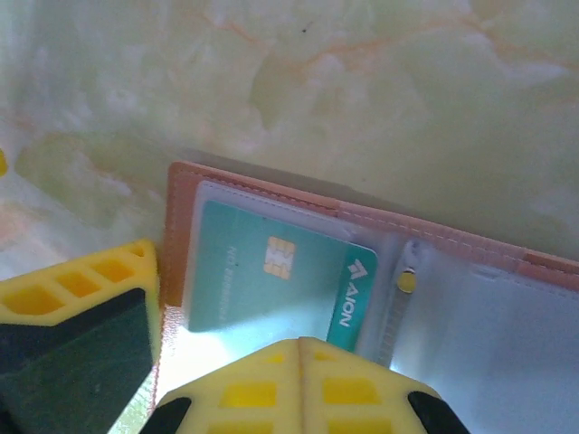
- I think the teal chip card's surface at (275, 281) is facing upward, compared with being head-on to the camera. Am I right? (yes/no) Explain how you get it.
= Normal (right, down, forward): [-0.46, 0.11, -0.88]
Result: No.
